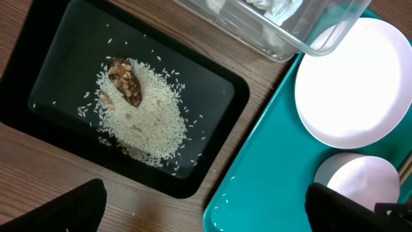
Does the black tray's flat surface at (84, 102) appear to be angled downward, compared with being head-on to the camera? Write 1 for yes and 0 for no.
1
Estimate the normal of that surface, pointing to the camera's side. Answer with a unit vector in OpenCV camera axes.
(0.09, 0.18, -0.98)
